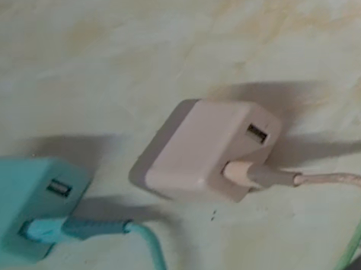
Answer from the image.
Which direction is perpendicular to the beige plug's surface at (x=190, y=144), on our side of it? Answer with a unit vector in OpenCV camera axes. [-0.63, -0.48, -0.61]
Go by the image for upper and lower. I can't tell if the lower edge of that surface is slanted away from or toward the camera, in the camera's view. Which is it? Toward.
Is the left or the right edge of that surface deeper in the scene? Left.
